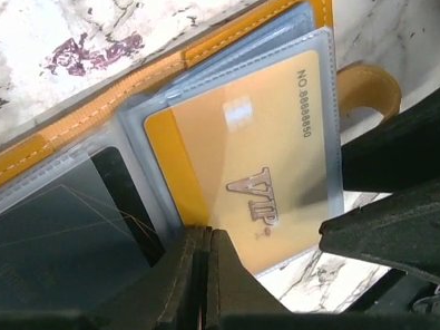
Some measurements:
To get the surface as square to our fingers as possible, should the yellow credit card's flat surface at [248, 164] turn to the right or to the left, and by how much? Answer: turn it 24 degrees to the left
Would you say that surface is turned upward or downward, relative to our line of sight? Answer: downward
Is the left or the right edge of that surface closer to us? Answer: the left edge
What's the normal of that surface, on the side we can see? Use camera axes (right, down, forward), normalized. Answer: (0.39, 0.52, -0.76)
